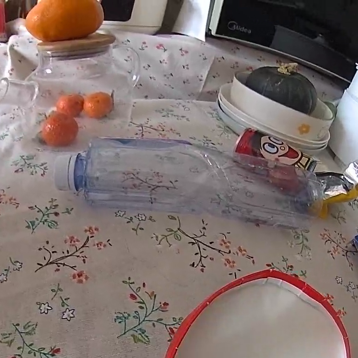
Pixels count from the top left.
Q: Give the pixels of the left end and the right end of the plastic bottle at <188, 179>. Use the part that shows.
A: <54, 173> and <321, 206>
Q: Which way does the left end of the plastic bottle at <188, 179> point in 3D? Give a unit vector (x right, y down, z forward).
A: x=-0.97, y=-0.11, z=-0.20
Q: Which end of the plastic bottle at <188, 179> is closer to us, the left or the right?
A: Left.
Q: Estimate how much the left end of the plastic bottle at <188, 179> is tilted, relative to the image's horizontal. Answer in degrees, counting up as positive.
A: 7
